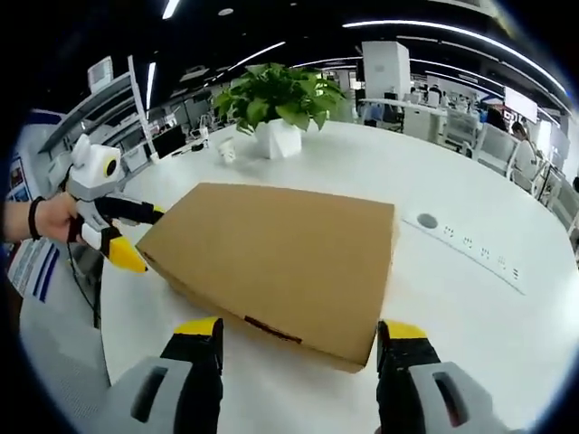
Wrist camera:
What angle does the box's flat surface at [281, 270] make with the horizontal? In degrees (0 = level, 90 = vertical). 1 deg.
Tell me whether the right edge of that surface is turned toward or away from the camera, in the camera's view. Toward the camera.
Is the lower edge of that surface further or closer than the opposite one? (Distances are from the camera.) Closer.
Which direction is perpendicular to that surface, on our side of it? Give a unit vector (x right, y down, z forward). (-0.17, -0.77, -0.62)
